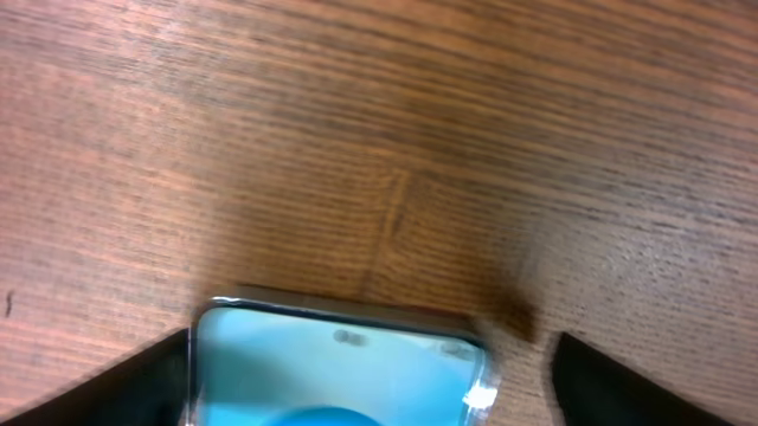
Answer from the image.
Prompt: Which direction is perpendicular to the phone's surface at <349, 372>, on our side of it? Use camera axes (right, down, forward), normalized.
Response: x=0.08, y=0.28, z=-0.96

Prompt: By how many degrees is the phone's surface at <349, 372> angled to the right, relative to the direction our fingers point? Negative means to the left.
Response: 5

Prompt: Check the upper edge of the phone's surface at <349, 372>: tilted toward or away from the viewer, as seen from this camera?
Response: Toward the viewer

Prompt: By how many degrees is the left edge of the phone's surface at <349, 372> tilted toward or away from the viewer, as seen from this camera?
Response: 1° toward the viewer

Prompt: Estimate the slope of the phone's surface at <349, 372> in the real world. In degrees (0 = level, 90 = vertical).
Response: 2°

